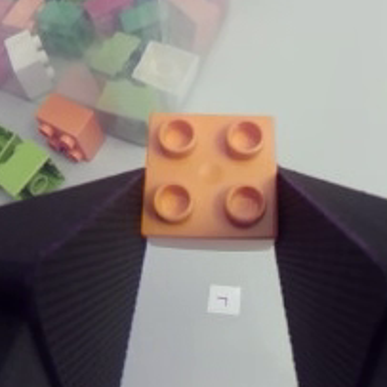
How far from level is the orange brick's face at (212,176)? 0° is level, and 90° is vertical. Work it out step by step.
Normal (right, down, forward): (-0.09, -0.09, -0.99)
Up: (-0.06, -0.38, -0.92)
Result: 17°
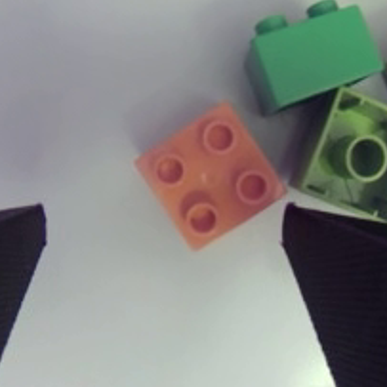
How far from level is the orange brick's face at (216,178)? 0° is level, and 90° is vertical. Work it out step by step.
Normal (right, down, forward): (-0.05, 0.09, -0.99)
Up: (-0.04, 0.09, -0.99)
Result: 1°
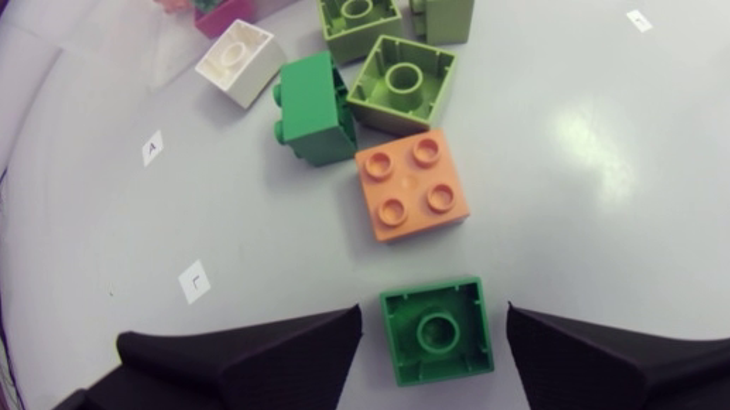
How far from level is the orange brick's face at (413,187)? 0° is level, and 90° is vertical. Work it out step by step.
Normal (right, down, forward): (-0.19, -0.17, -0.97)
Up: (-0.20, -0.16, -0.97)
Result: 1°
